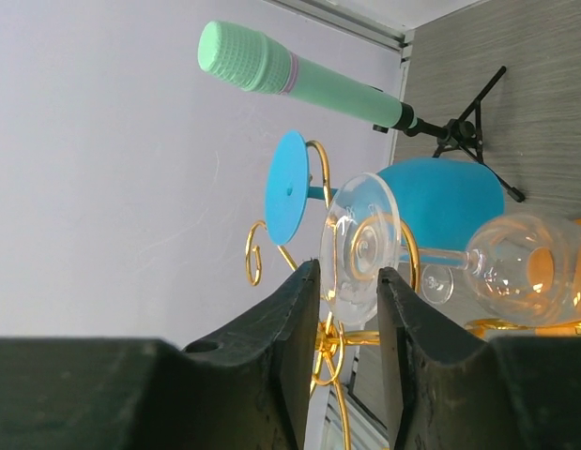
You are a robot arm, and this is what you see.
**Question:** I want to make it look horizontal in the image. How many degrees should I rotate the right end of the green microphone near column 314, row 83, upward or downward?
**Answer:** Turn it 21 degrees up

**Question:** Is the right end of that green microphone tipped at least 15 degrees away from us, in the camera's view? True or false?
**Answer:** True

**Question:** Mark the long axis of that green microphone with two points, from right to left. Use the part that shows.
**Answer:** column 417, row 122 and column 199, row 40

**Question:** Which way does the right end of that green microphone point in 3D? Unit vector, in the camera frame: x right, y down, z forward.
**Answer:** [0.80, 0.04, 0.59]

